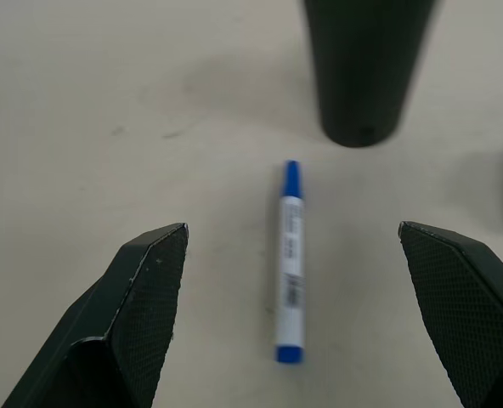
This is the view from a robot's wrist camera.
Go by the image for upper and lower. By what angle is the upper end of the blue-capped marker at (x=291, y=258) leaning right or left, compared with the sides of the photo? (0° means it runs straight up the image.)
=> 0°
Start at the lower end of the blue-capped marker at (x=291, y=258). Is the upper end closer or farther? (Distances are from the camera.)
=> farther
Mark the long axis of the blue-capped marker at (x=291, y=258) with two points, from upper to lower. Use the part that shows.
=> (x=291, y=161) and (x=290, y=363)
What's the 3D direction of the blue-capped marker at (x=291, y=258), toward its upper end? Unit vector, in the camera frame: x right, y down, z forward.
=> (0.07, -0.82, 0.57)
